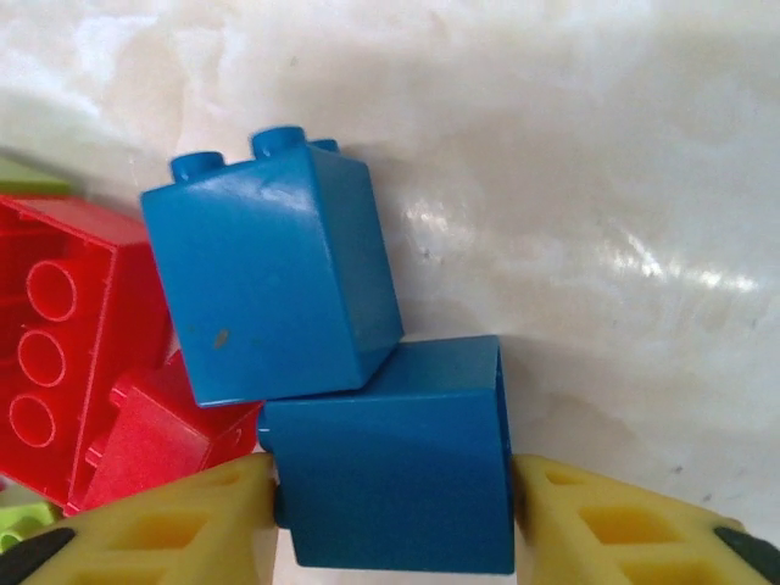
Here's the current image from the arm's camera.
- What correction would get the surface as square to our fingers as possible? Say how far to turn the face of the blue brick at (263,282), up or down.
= Turn it 13 degrees down
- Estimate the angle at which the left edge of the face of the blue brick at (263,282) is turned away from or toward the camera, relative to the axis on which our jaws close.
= 10 degrees away
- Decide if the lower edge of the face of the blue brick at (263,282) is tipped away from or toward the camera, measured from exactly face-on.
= Away
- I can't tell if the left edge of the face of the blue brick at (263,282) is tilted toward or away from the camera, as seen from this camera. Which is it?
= Away
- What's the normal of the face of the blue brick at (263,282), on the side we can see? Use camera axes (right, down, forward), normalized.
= x=-0.17, y=0.20, z=-0.96
